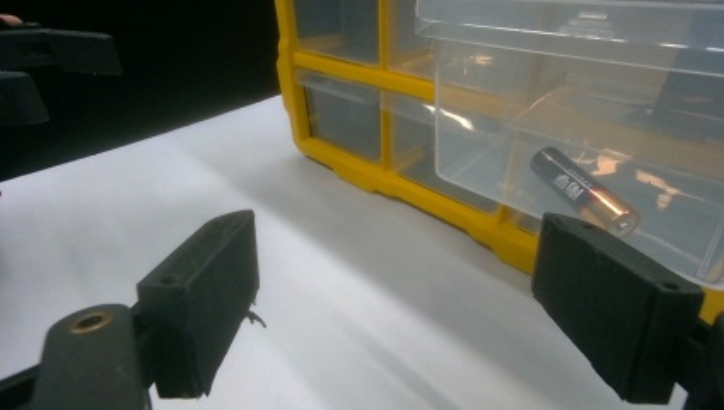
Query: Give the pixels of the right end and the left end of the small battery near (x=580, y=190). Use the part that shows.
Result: (x=631, y=231) and (x=535, y=154)
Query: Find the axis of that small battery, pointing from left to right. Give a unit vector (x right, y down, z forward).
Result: x=0.66, y=0.69, z=-0.31
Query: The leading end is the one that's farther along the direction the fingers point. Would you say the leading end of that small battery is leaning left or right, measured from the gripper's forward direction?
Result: left
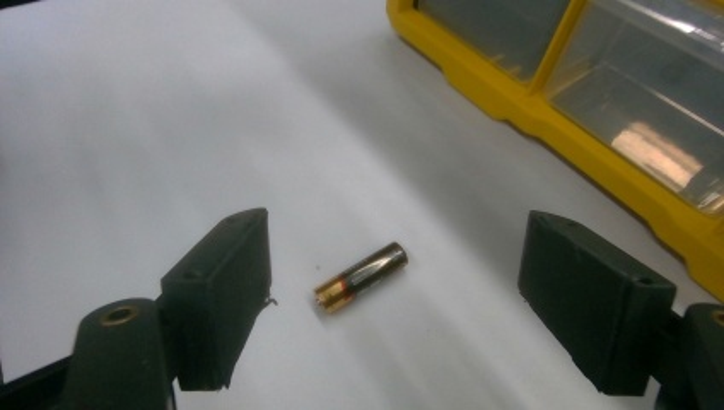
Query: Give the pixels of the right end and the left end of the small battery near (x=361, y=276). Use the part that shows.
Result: (x=403, y=250) and (x=318, y=303)
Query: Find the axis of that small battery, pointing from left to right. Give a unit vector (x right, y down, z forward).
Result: x=0.83, y=-0.46, z=0.32
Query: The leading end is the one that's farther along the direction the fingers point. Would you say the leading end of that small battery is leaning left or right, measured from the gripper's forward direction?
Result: right
